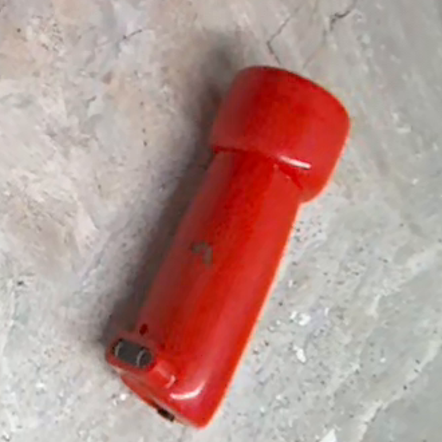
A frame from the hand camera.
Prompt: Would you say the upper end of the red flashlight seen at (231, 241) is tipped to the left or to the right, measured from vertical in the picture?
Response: Right.

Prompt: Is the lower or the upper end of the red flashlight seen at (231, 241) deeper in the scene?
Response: Upper.

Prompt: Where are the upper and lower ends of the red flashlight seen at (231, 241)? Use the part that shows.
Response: (305, 78) and (154, 408)

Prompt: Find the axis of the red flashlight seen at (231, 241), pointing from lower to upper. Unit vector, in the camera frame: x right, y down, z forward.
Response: [0.44, -0.86, 0.26]

